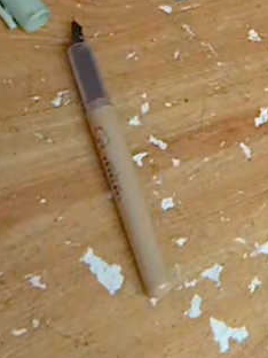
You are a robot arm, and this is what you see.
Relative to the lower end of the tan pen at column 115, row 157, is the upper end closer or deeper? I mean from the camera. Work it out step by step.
Ends: upper column 70, row 24; lower column 160, row 291
Axis, lower to upper (right, down, forward): [-0.33, -0.89, 0.31]
Result: Deeper.
